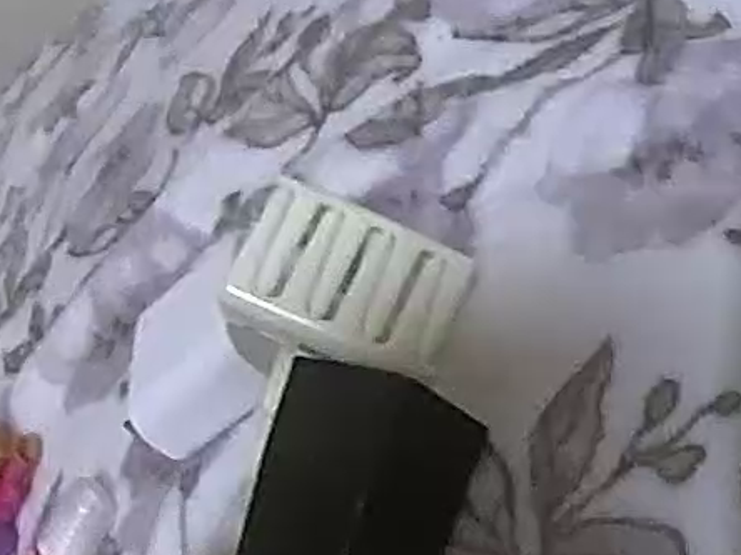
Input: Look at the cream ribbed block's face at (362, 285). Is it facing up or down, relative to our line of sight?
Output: up
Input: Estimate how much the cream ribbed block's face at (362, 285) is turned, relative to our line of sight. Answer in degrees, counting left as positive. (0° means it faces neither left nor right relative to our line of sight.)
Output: -8
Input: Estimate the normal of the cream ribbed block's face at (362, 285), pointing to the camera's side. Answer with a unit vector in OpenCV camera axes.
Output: (0.13, -0.45, -0.88)
